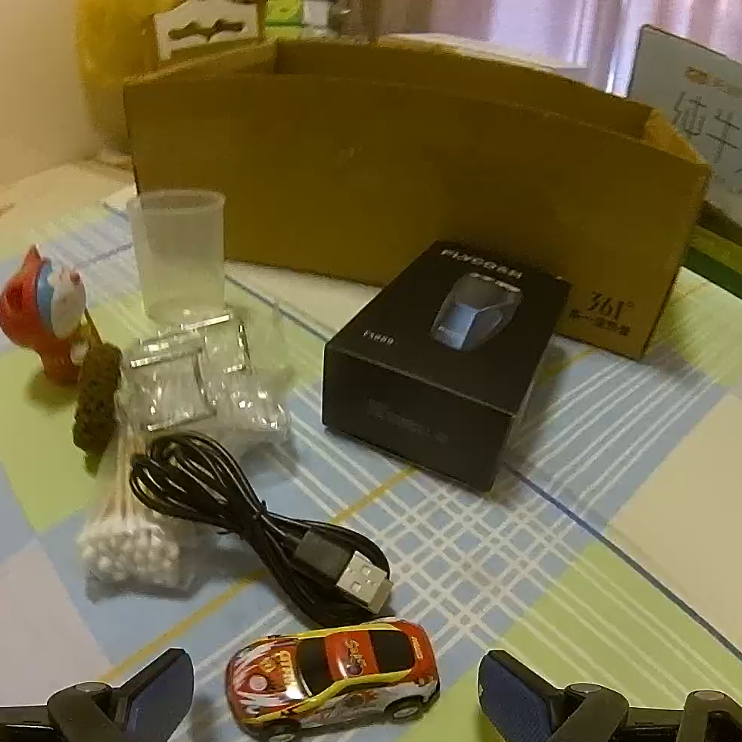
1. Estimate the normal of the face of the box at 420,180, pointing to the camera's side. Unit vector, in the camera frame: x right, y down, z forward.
(-0.30, 0.59, -0.75)
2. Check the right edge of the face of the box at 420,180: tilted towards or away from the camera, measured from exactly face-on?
towards
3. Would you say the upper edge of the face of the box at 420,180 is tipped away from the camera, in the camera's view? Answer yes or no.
no
